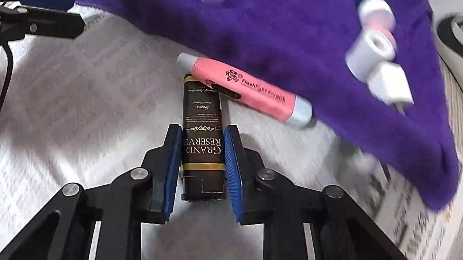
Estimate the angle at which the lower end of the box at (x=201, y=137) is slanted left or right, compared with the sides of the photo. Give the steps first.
Ends: lower (x=203, y=200); upper (x=200, y=73)
Result: 1° right

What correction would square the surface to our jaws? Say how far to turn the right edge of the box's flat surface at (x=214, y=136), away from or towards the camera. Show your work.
Normal (right, down, forward): [0.16, -0.43, -0.89]
Line between the fingertips: [0.99, -0.01, 0.13]
Result: turn it 3° towards the camera

